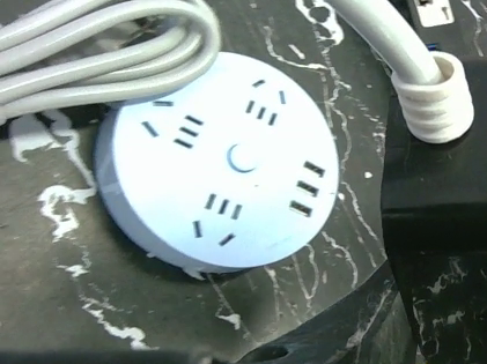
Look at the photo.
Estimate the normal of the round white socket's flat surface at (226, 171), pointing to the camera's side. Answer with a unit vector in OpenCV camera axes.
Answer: [0.39, -0.17, -0.90]
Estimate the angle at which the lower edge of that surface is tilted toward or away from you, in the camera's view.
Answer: Toward by 12 degrees
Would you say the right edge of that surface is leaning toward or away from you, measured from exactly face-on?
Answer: Away
